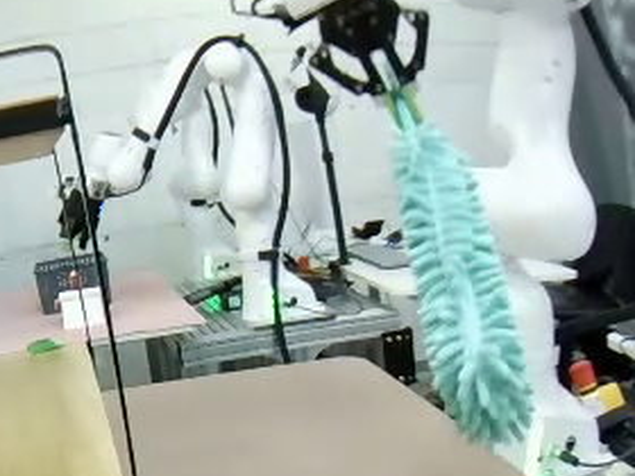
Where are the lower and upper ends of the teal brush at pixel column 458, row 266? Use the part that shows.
column 490, row 446 and column 408, row 91

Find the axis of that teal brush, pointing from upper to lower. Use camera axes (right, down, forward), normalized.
[0.07, 0.72, -0.69]

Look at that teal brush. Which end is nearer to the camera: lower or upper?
The lower end

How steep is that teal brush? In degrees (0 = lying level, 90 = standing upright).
39°

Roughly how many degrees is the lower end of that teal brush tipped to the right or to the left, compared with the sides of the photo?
To the right by 13°

